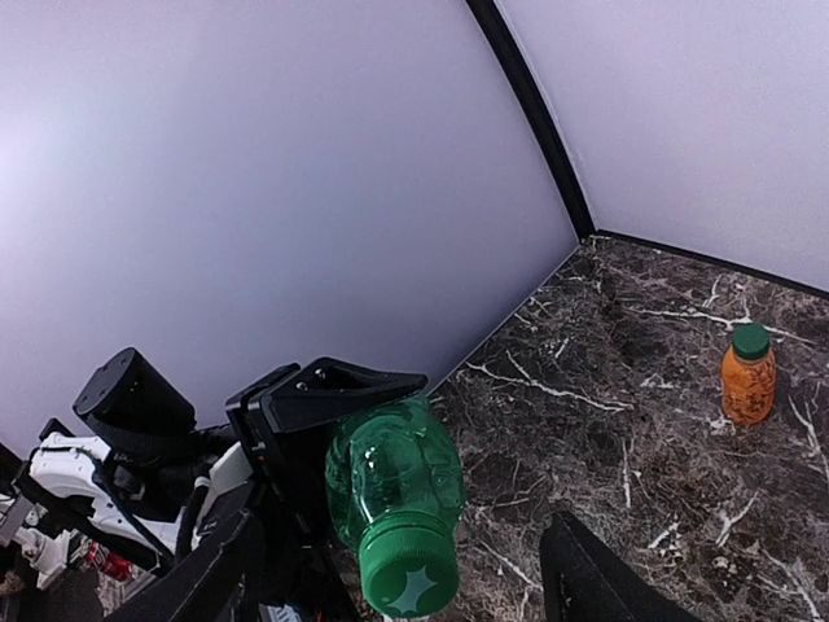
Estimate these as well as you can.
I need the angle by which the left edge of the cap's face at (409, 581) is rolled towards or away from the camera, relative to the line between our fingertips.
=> towards the camera by 4°
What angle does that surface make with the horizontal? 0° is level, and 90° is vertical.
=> 61°
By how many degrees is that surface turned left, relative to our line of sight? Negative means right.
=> -6
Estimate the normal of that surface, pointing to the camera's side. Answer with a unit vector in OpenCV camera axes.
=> x=0.10, y=-0.02, z=-1.00
